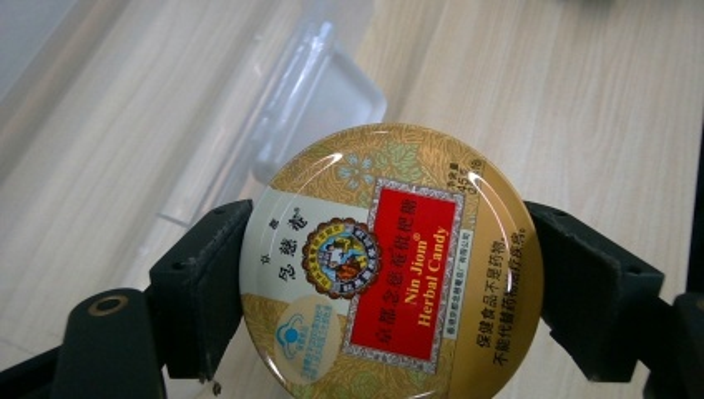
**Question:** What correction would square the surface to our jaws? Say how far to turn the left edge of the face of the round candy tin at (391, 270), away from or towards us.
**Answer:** Turn it towards us by 3°

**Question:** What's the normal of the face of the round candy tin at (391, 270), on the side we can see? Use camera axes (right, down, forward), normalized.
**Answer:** (-0.05, -0.08, -1.00)

